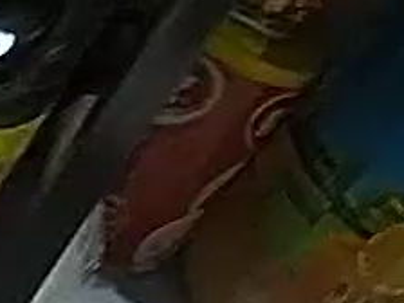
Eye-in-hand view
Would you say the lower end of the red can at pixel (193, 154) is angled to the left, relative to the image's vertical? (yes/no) yes
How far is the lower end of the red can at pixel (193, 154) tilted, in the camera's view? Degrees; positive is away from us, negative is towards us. 26
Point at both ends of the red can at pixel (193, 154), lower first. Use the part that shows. (119, 269) and (268, 40)
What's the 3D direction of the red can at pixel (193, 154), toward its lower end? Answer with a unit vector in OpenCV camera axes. x=-0.49, y=0.76, z=0.43
